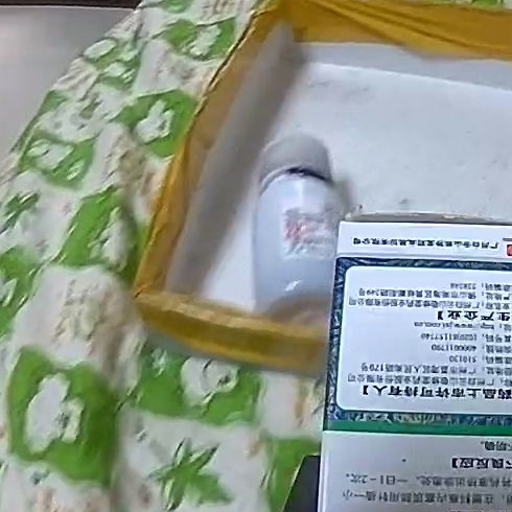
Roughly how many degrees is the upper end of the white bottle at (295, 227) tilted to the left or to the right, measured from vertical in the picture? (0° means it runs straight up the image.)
To the right by 4°
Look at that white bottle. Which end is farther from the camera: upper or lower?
The upper end
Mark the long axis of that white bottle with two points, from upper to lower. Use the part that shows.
(303, 134) and (290, 320)
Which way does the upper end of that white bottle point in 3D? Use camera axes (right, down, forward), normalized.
(0.08, -0.73, 0.68)
